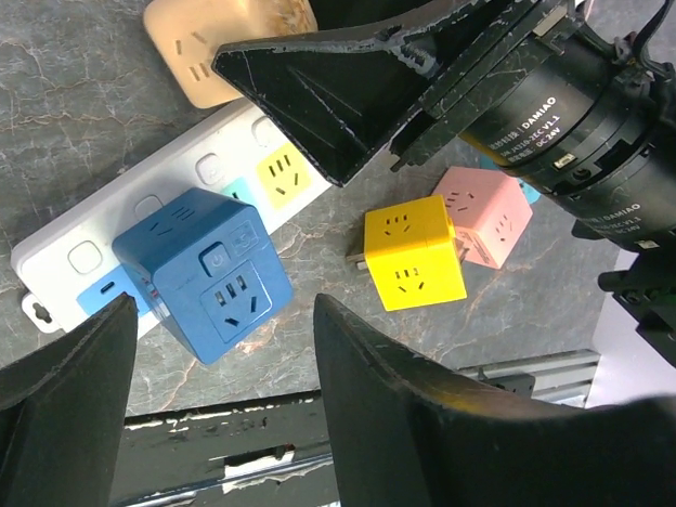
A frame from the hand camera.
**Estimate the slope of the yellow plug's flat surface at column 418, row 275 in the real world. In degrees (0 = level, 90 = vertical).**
49°.

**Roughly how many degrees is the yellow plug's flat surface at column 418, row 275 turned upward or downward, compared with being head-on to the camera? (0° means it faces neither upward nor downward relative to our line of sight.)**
39° down.

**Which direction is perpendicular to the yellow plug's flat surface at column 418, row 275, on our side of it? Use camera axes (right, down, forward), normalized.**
(-0.06, 0.60, -0.80)

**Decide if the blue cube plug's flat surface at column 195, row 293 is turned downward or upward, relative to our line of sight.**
Down.

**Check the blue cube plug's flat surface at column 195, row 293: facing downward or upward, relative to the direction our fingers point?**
Up.

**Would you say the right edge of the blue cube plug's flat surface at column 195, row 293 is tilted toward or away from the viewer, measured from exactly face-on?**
Away.

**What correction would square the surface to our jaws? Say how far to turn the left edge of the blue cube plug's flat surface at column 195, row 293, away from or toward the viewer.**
Turn it 29° away from the viewer.

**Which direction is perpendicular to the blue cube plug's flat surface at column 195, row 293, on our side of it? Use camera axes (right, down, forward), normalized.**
(0.67, 0.25, -0.70)

